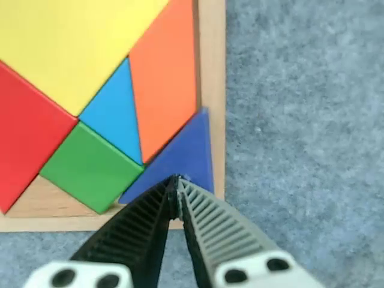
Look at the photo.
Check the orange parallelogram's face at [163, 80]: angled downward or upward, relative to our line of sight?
downward
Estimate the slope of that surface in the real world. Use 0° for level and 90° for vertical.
2 deg
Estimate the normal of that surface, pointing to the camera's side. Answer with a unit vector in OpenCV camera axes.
(0.01, 0.41, -0.91)
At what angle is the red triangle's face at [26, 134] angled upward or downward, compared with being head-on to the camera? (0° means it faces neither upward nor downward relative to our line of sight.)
26 deg downward
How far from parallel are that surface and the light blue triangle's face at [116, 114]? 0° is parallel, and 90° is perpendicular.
3 deg
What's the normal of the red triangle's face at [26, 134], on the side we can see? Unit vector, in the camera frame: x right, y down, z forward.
(-0.03, 0.41, -0.91)
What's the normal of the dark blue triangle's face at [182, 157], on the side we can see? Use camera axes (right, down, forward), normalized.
(-0.04, 0.43, -0.90)
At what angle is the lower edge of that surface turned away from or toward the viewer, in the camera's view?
28 deg away from the viewer
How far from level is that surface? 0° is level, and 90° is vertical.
4 deg
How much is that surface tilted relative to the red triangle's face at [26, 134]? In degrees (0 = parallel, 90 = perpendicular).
1 deg
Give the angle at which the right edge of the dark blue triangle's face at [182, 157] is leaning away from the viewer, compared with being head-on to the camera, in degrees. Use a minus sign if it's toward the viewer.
-5
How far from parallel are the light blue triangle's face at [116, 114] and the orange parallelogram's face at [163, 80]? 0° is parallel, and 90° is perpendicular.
1 deg
